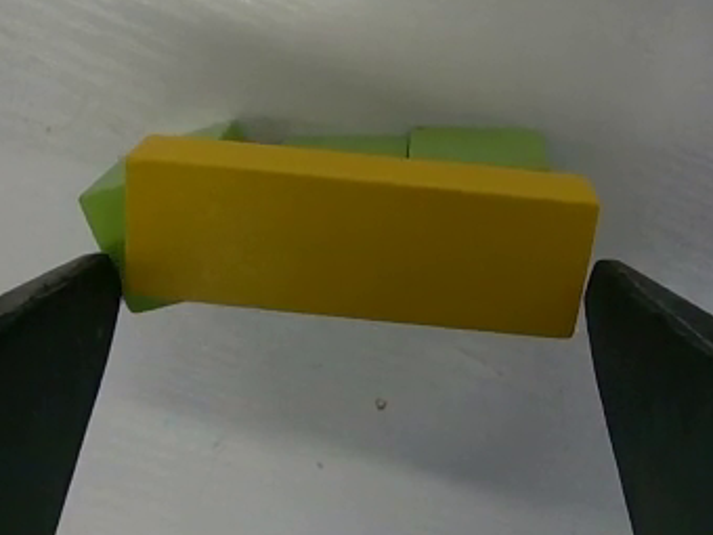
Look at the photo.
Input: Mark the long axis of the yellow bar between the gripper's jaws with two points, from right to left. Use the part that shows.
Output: (592, 271) and (120, 206)
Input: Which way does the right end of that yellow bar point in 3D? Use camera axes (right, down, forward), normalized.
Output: x=0.99, y=0.14, z=-0.05
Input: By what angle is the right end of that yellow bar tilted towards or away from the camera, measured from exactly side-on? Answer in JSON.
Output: {"direction": "towards", "degrees": 3}
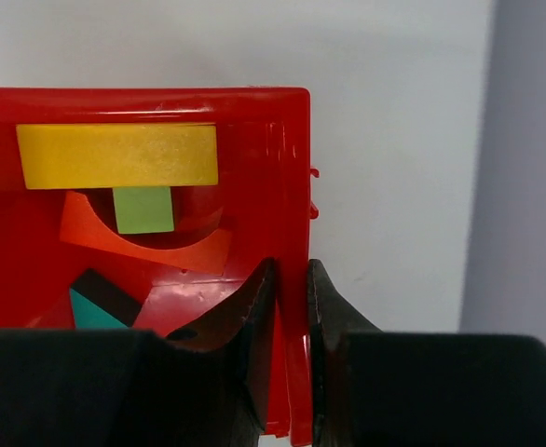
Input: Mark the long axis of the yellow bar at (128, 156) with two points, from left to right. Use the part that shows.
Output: (20, 155) and (216, 157)
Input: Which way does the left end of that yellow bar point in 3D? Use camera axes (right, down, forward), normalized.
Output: x=-1.00, y=0.01, z=-0.05
